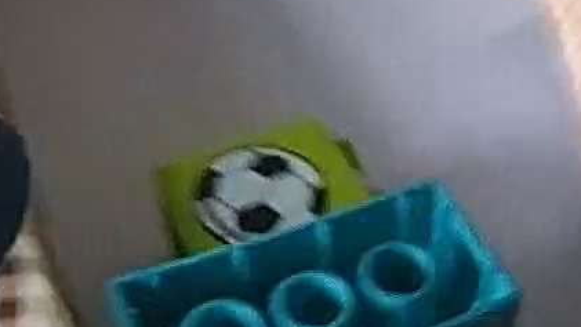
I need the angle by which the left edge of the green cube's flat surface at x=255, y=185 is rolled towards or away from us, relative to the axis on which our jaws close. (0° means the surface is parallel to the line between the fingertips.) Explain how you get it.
Normal (right, down, forward): [-0.04, -0.61, -0.79]
Line between the fingertips: [1.00, 0.02, -0.08]
Result: 0 degrees
